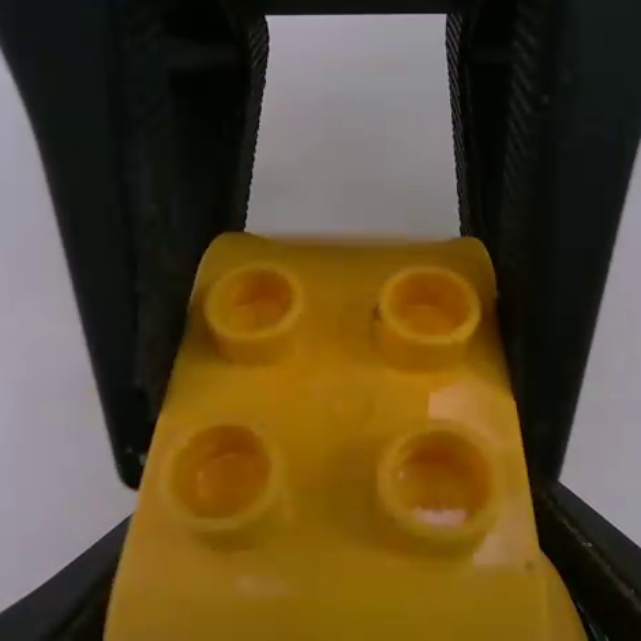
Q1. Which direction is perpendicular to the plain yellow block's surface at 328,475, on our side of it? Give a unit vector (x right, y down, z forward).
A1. x=-0.07, y=-0.50, z=-0.86

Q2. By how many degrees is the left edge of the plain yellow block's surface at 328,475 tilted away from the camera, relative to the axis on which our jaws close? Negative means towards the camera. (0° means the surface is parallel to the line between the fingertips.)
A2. 1

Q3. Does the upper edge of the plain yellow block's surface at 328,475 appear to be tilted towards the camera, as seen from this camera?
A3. No.

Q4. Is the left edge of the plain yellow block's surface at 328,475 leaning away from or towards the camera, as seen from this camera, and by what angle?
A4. Away from the camera by 4°.

